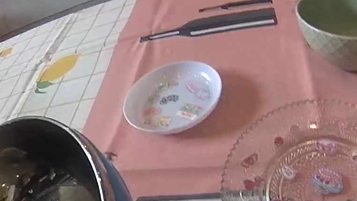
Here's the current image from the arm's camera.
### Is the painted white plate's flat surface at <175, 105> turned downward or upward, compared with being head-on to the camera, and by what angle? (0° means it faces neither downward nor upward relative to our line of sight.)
up by 48 deg

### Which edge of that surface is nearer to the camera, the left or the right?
right

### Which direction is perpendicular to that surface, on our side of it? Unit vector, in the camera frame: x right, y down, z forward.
[-0.29, -0.72, -0.63]

